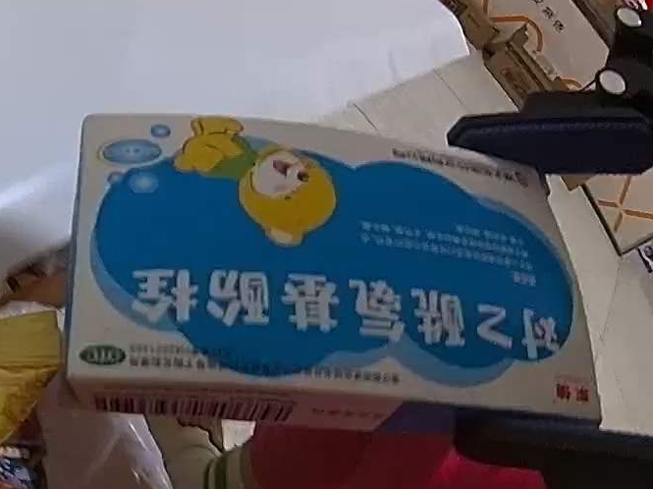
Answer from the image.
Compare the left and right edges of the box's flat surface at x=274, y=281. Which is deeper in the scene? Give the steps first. Normal (right, down, forward): [0.25, -0.55, -0.80]
Result: Right
